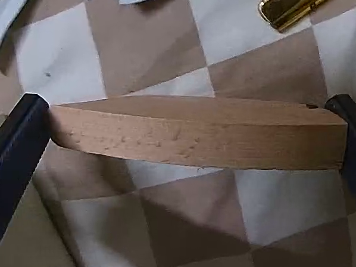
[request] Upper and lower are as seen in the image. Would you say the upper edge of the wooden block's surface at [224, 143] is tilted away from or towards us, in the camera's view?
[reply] towards
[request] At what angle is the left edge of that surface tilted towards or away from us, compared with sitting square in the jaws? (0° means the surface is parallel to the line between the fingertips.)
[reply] 8 degrees away
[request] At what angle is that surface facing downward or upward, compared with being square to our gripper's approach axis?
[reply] 13 degrees up
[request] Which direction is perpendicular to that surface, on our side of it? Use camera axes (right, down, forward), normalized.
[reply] [-0.17, 0.38, -0.91]
